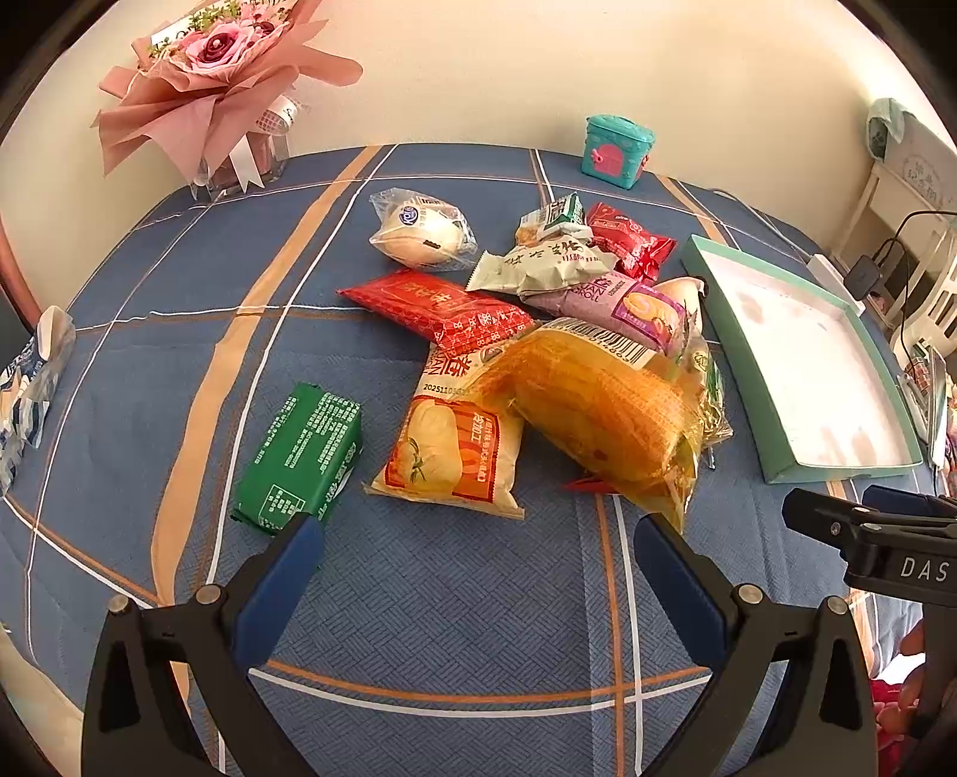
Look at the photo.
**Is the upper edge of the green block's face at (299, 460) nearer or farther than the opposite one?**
Farther.

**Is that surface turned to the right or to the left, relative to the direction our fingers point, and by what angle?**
1 degree right.

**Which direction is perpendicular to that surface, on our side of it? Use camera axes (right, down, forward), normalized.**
[0.04, -0.55, -0.83]

